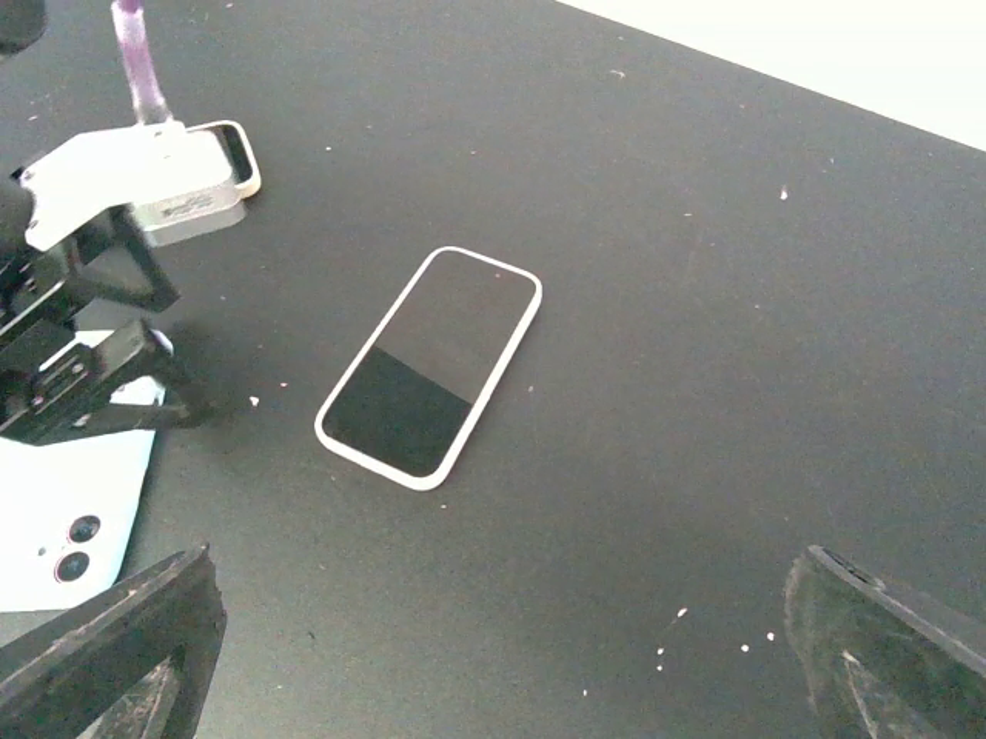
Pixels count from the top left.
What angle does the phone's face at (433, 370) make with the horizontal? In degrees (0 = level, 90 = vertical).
0 deg
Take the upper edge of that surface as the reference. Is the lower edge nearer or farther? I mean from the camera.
nearer
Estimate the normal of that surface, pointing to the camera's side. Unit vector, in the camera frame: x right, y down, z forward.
[0.02, -0.53, -0.85]
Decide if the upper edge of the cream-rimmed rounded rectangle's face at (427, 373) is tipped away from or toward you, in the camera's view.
away
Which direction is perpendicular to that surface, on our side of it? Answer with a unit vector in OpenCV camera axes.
[0.02, -0.53, -0.85]
